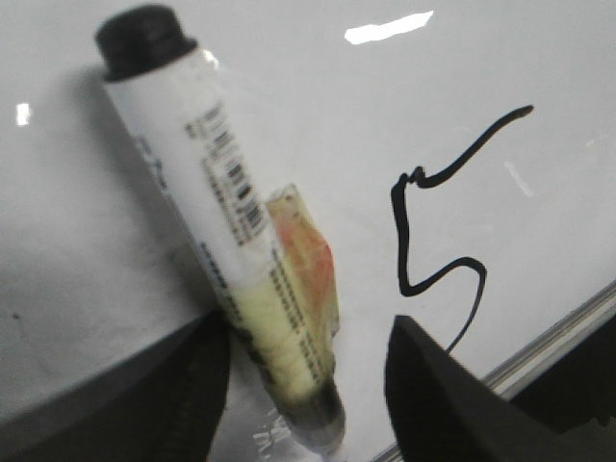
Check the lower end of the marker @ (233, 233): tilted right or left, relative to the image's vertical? Right.
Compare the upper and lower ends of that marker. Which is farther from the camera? The lower end.
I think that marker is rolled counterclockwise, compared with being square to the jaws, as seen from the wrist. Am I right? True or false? True.
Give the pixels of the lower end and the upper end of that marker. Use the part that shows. (339, 448) and (123, 12)
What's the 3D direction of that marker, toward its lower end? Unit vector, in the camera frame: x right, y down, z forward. (0.31, 0.79, 0.53)
